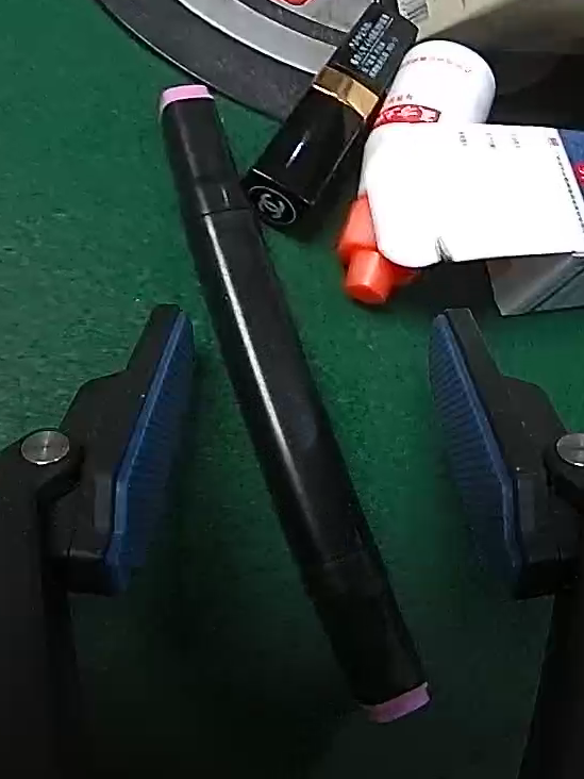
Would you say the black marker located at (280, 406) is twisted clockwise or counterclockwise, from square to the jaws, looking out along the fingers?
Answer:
counterclockwise
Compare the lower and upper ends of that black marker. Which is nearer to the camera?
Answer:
the lower end
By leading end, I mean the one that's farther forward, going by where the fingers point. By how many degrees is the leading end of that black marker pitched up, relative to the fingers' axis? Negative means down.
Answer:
46
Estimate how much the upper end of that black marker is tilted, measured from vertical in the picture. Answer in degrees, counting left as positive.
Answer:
20
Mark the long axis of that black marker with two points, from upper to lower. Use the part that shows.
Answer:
(176, 88) and (400, 712)
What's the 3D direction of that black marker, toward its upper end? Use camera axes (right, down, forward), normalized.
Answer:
(-0.33, -0.93, 0.16)
